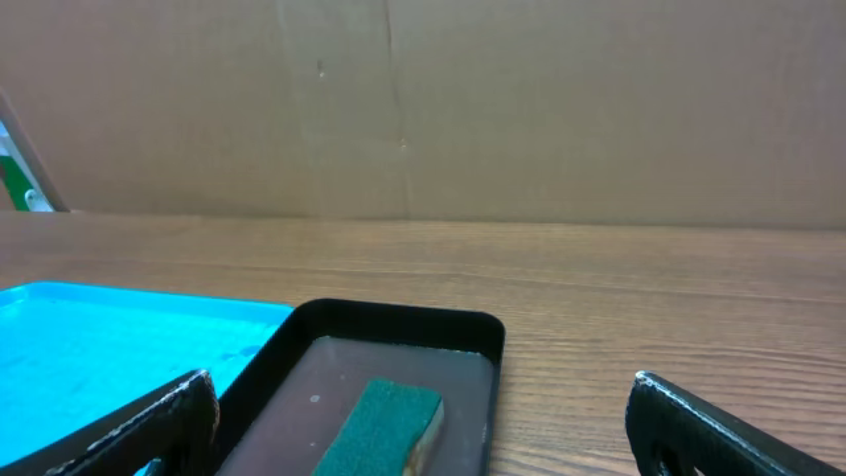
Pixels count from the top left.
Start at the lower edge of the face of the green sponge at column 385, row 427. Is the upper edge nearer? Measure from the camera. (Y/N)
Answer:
N
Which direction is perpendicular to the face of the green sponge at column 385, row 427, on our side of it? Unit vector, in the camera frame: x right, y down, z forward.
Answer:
[-0.04, -0.90, -0.43]
